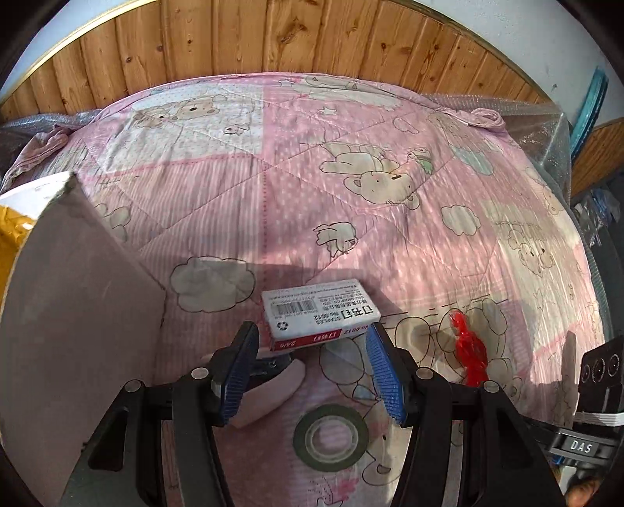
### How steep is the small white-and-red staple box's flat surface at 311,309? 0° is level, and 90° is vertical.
23°

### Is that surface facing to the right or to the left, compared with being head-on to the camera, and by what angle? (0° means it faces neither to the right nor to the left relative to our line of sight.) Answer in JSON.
{"direction": "right", "degrees": 10}

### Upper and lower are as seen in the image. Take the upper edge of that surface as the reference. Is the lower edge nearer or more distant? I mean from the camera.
nearer

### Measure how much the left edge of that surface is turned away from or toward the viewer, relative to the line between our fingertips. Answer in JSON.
{"direction": "toward", "degrees": 7}

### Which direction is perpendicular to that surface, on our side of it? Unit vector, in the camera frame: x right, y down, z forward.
x=0.13, y=-0.79, z=-0.60

